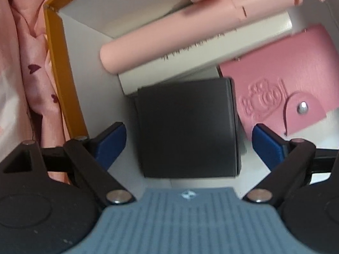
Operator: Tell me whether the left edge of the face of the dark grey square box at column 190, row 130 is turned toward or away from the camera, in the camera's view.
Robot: Away from the camera.
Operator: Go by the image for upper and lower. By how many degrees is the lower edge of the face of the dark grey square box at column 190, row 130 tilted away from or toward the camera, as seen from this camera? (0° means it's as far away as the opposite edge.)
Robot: Away from the camera by 6 degrees.
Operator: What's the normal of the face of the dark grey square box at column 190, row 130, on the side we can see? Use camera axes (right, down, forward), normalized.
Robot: (-0.28, 0.09, -0.96)
